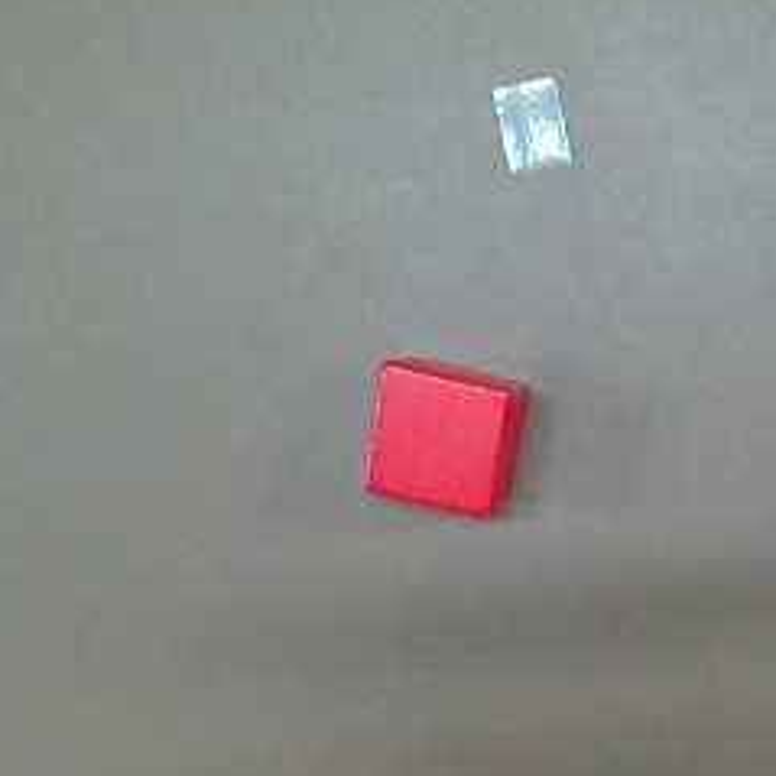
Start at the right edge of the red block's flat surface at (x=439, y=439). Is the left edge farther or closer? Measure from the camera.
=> farther
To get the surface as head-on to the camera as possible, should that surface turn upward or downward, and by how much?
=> turn it 5 degrees up
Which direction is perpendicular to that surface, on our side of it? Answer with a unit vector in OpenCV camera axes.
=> (-0.19, 0.05, -0.98)
